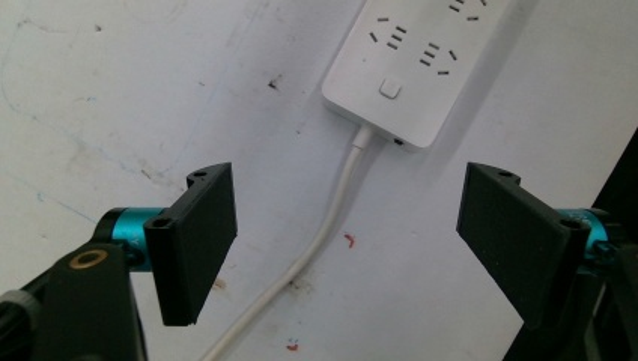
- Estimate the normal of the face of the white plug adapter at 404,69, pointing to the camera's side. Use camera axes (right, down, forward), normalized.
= [-0.06, -0.01, -1.00]
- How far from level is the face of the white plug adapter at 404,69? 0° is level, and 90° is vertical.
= 0 degrees
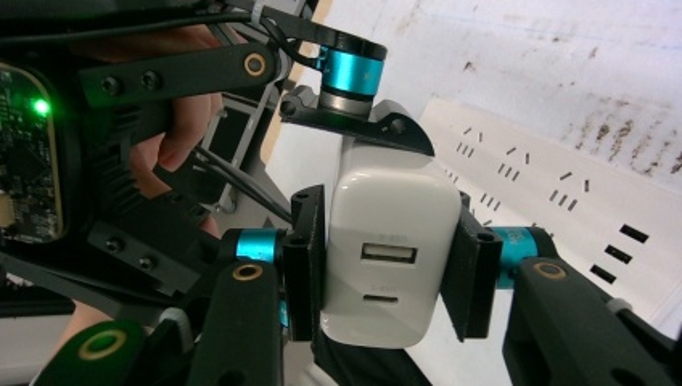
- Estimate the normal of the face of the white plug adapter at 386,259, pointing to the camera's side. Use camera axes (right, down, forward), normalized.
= [0.02, 0.35, -0.94]
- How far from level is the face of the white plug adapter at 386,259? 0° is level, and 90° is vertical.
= 59 degrees
